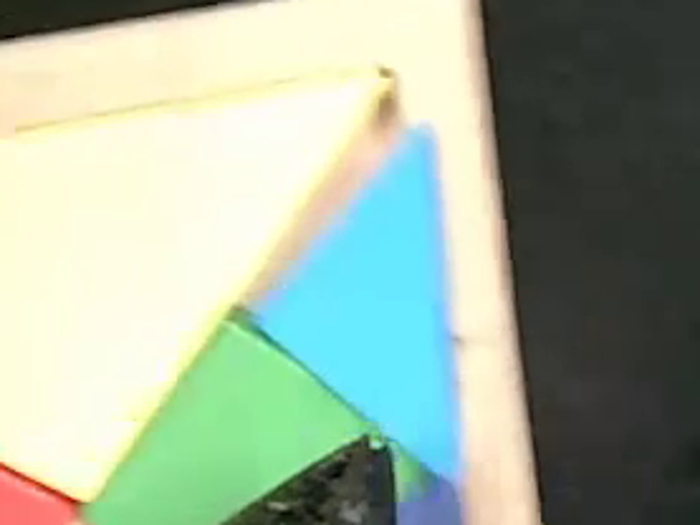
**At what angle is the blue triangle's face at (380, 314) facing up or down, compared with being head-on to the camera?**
down by 17 degrees

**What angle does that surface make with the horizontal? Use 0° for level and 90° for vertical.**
2 degrees

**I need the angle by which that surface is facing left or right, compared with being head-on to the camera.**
right by 10 degrees

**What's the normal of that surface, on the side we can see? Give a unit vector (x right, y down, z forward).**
(0.14, 0.25, -0.96)

